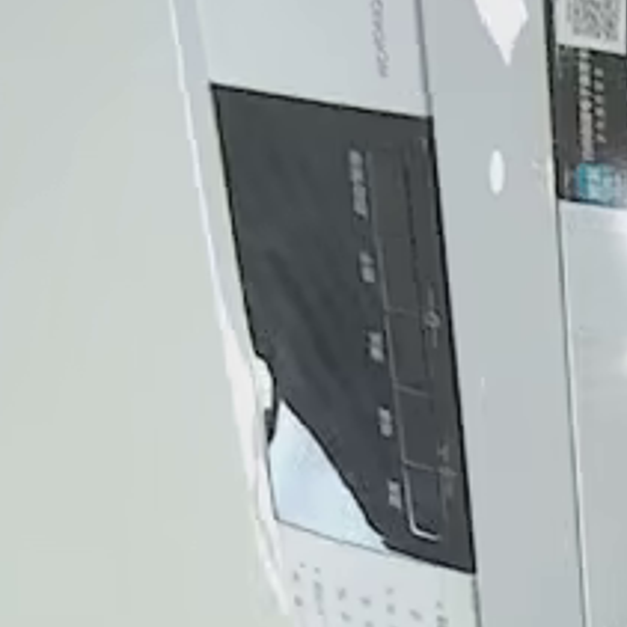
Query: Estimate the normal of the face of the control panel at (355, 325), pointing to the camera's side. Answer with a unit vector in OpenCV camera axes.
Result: (-0.65, 0.30, -0.70)
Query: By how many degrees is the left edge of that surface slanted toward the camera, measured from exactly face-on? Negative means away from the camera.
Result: -42
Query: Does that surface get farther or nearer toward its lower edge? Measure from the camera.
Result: farther
